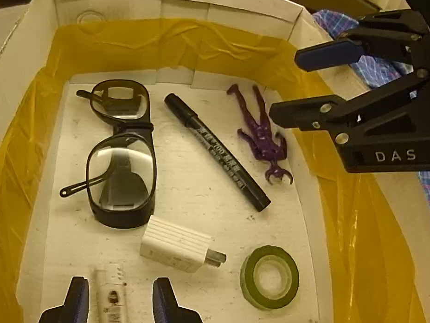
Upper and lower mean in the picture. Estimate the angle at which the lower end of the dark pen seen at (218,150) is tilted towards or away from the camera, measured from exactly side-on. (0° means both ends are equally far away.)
18° towards
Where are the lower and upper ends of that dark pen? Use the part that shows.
(265,208) and (167,96)
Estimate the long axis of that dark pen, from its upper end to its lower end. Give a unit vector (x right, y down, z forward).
(0.63, 0.73, -0.26)
